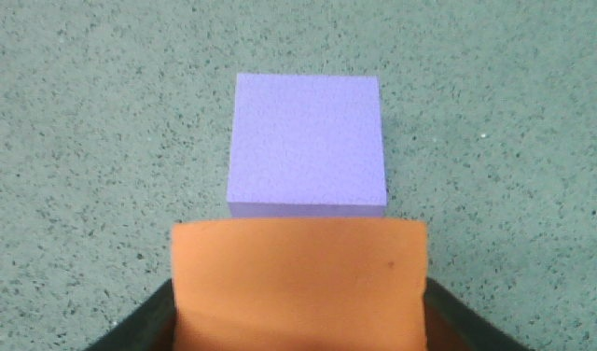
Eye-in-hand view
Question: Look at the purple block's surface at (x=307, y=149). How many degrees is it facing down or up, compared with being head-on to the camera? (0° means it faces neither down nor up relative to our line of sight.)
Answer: 32 deg up

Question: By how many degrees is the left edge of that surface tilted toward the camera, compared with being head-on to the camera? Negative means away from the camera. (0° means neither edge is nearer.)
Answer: 1

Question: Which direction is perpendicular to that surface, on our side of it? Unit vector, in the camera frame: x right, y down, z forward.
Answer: x=0.00, y=-0.48, z=-0.87

